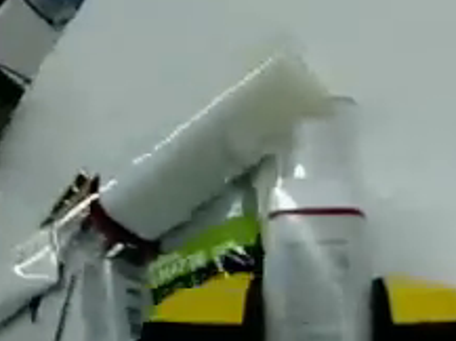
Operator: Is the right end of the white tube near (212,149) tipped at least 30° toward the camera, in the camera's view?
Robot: No
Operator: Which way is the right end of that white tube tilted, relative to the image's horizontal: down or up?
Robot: Up
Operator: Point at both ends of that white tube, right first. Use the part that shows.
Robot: (311,71) and (115,227)
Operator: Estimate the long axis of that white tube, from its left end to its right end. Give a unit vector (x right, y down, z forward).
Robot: x=0.76, y=-0.59, z=-0.28
